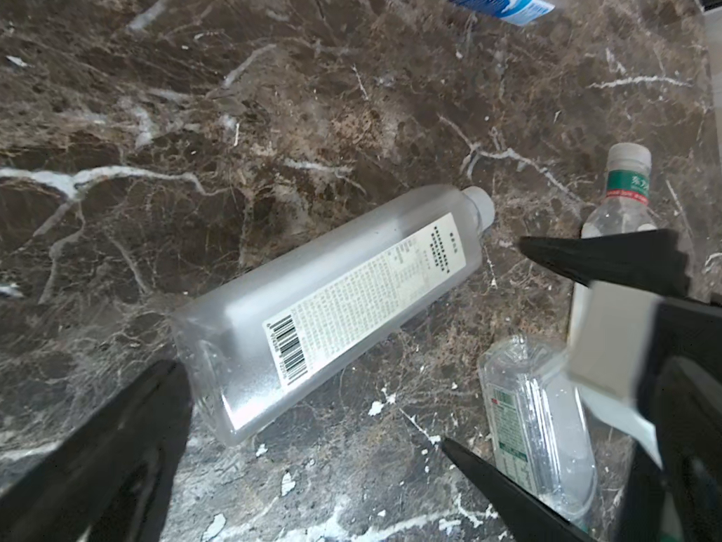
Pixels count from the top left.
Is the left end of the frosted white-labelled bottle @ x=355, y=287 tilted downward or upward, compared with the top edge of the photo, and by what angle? Downward by 33 deg
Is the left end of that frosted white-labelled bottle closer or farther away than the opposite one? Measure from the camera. Closer
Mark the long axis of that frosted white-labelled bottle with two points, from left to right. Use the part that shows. x=193, y=393 and x=490, y=199
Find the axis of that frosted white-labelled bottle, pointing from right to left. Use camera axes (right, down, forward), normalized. [-0.78, 0.44, -0.44]
